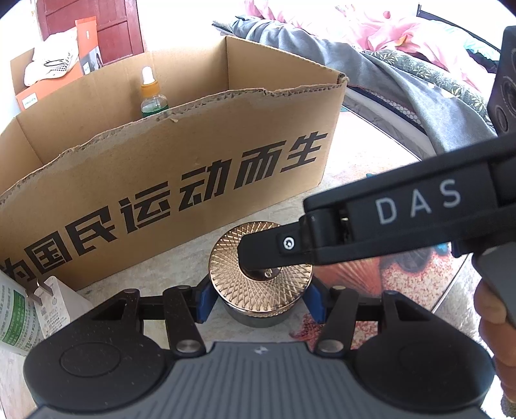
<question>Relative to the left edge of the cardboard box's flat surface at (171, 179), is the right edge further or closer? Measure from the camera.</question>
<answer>further</answer>
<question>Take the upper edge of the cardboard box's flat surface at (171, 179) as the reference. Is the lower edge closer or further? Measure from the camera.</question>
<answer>further</answer>
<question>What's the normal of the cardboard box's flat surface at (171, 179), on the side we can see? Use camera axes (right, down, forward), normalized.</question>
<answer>[0.48, 0.69, -0.53]</answer>
